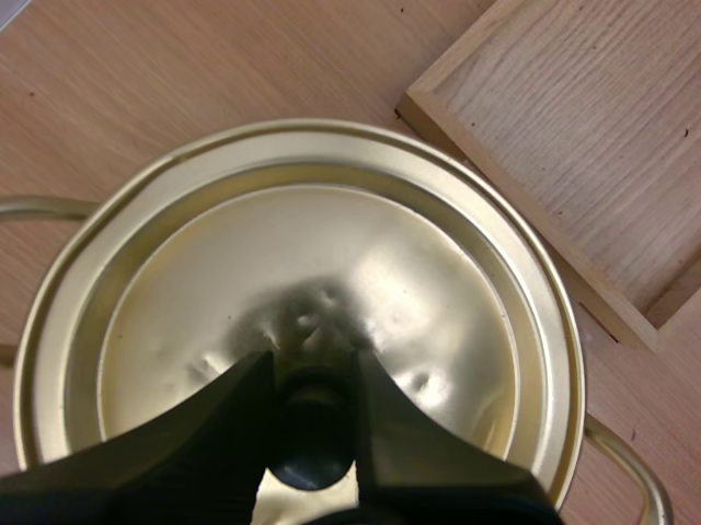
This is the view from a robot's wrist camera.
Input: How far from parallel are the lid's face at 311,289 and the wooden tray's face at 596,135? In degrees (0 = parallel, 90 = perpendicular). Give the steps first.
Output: Normal (right, down, forward): (0.04, 0.09, -1.00)
Other normal: (0.05, 0.06, -1.00)
Result: 2°
